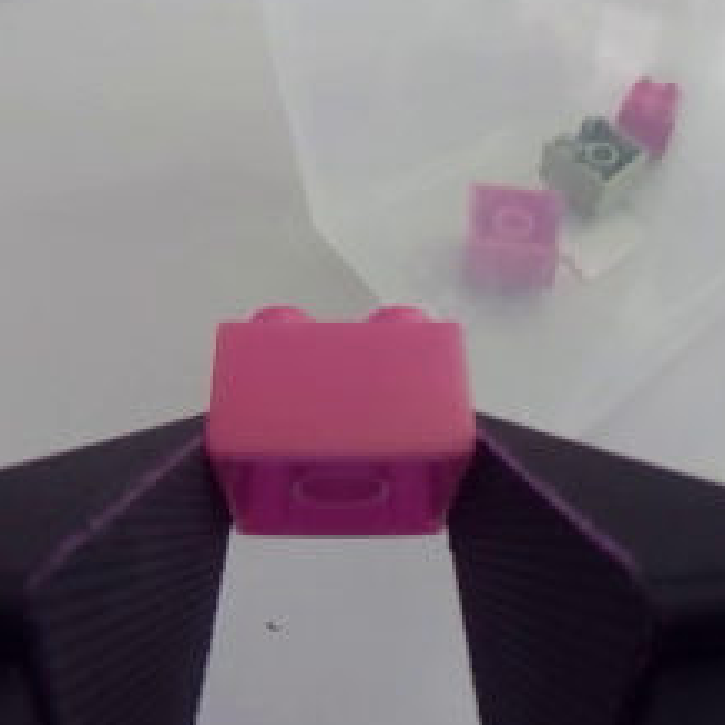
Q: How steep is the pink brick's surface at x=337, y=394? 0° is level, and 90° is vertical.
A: 9°
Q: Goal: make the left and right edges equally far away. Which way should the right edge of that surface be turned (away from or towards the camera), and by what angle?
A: turn it 2° away from the camera
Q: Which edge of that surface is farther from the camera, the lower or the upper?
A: upper
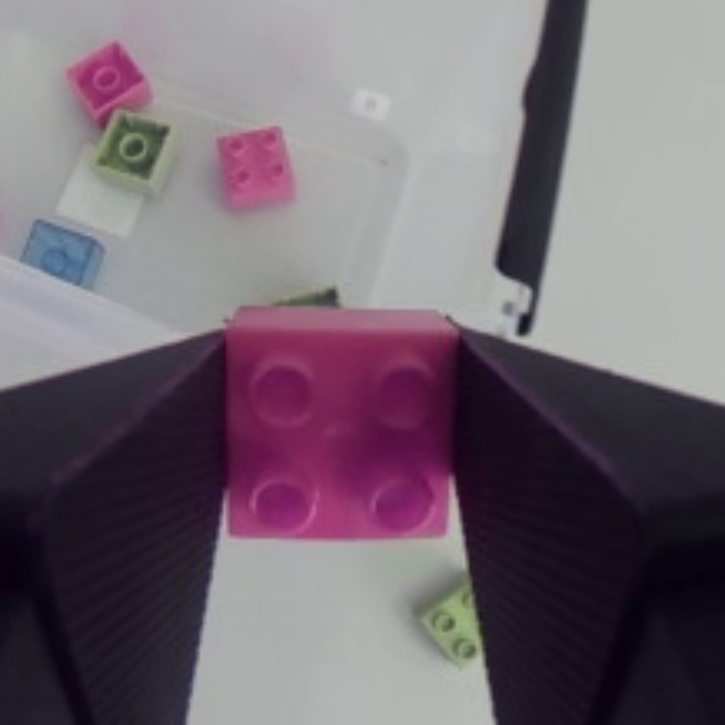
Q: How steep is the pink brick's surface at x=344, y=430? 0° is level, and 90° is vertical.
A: 27°
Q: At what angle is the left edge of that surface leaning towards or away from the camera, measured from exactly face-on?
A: 0°
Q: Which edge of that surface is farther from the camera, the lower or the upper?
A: lower
